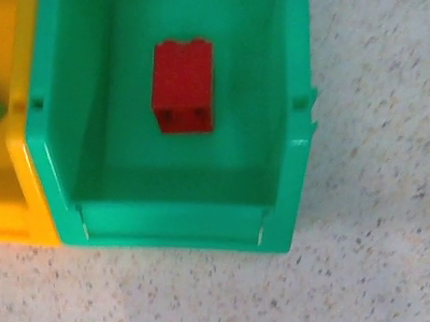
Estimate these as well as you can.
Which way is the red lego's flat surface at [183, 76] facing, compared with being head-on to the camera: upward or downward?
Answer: up
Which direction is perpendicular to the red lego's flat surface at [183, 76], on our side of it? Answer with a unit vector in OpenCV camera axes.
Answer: (-0.03, -0.33, -0.94)
